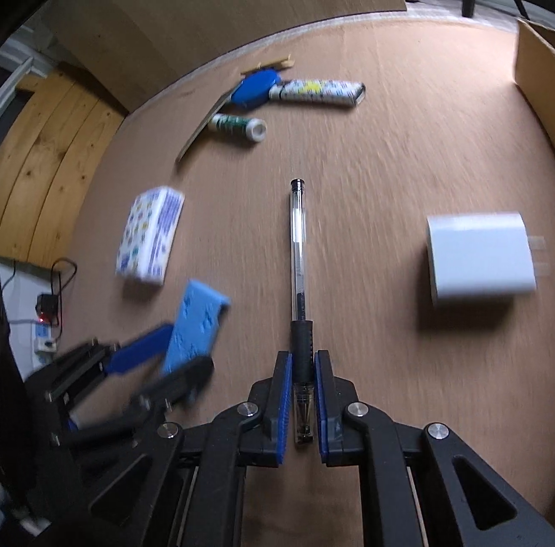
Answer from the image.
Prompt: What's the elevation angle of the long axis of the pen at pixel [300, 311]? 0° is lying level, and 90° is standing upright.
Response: 3 deg

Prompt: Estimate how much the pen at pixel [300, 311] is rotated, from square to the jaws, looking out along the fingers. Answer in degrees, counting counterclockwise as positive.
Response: 2

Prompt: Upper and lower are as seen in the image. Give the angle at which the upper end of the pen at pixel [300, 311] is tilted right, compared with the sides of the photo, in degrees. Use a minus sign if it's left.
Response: -2

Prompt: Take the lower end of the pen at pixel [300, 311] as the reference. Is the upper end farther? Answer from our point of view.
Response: Yes

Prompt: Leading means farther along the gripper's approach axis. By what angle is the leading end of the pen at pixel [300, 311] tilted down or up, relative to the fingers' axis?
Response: 60 deg up

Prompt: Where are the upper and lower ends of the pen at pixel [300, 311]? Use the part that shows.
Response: [296, 179] and [305, 443]

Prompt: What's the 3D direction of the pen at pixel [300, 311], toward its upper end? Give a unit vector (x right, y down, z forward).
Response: x=-0.01, y=-0.95, z=0.32

